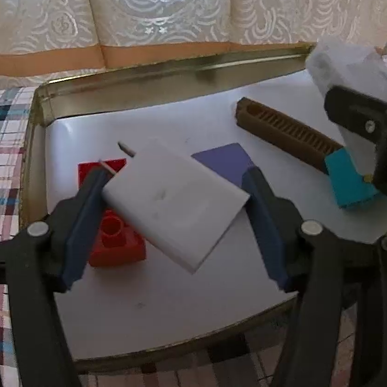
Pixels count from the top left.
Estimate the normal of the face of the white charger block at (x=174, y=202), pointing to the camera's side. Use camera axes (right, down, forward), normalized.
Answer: x=0.01, y=-0.31, z=-0.95
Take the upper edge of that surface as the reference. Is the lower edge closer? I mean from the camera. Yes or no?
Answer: yes
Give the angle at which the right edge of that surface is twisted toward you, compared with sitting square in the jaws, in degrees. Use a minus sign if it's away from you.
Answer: 4
